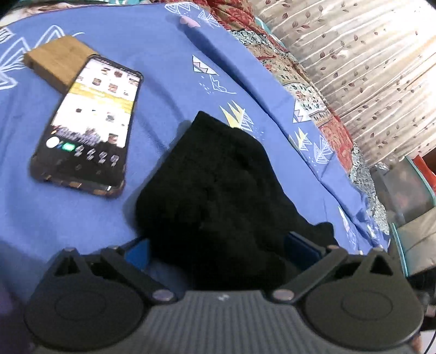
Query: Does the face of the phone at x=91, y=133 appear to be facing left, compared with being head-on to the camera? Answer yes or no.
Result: no
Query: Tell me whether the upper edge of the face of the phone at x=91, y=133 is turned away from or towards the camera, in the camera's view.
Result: away
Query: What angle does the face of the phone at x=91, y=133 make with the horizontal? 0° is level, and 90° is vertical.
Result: 3 deg
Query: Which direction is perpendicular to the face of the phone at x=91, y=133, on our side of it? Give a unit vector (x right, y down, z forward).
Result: x=0.66, y=-0.45, z=-0.60
